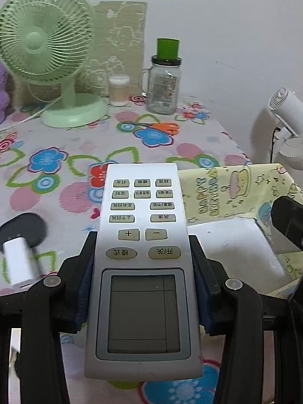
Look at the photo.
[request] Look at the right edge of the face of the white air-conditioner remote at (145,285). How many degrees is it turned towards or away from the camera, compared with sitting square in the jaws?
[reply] towards the camera by 1 deg
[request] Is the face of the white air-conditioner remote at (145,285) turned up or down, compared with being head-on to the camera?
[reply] up
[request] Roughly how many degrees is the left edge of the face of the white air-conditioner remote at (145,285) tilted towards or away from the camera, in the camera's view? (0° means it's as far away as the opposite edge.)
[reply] 0 deg
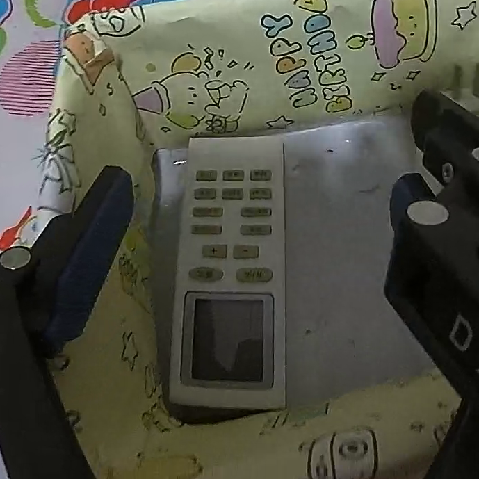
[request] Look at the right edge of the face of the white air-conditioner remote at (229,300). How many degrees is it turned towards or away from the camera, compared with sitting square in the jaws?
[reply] towards the camera by 3 deg
